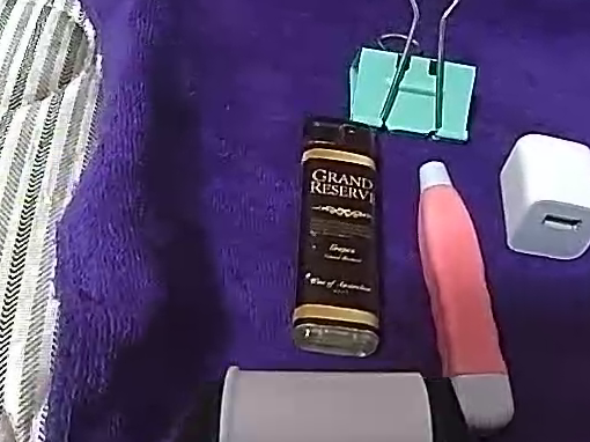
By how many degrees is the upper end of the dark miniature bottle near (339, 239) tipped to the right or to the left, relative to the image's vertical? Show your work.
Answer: Ends: upper (341, 121); lower (337, 357)
Result: 1 degree right.
